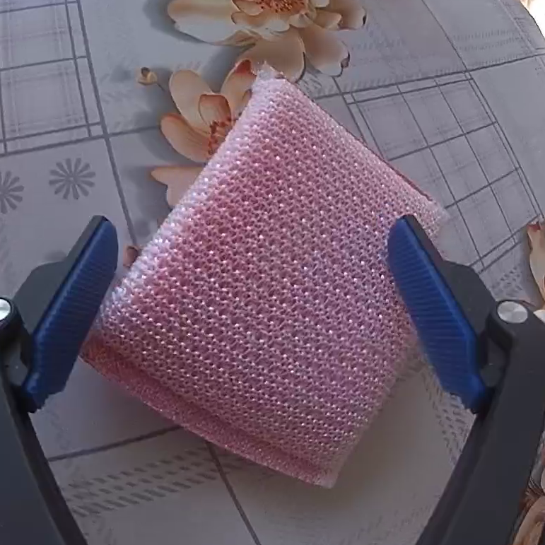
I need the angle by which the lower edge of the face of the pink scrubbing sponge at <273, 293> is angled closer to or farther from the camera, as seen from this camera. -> 2° closer
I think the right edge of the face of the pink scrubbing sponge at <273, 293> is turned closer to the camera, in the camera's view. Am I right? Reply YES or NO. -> NO
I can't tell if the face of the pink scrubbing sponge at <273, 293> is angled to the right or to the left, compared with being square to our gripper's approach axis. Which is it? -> Right
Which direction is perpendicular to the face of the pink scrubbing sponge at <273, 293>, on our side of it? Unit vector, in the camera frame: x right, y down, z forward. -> x=0.30, y=-0.08, z=-0.95
